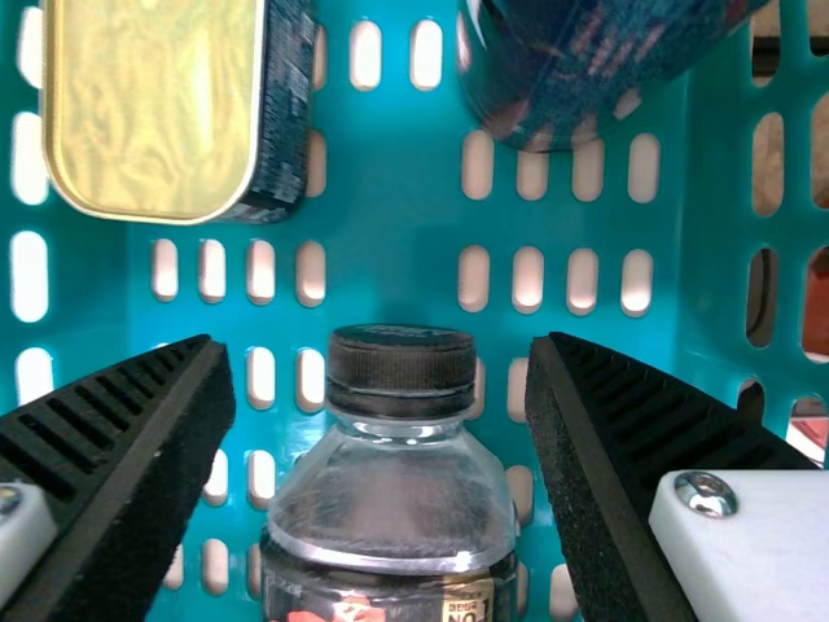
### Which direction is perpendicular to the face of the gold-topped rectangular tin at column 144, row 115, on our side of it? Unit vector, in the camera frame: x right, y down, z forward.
(-0.06, 0.10, -0.99)

